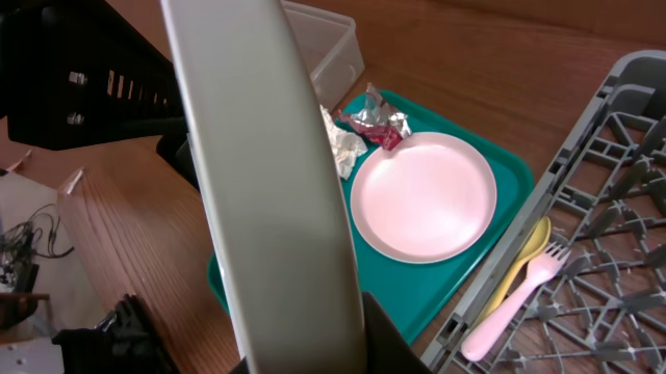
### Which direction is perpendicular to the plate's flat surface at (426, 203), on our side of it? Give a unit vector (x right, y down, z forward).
x=-0.36, y=-0.42, z=-0.83

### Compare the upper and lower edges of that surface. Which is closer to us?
lower

